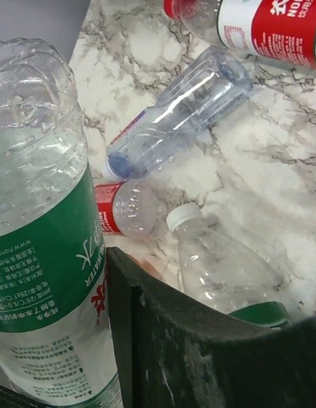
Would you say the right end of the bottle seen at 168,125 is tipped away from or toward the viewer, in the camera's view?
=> toward
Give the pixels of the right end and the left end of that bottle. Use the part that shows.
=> 239,62 and 106,179
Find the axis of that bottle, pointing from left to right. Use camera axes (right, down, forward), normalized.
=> (0.69, -0.51, -0.51)
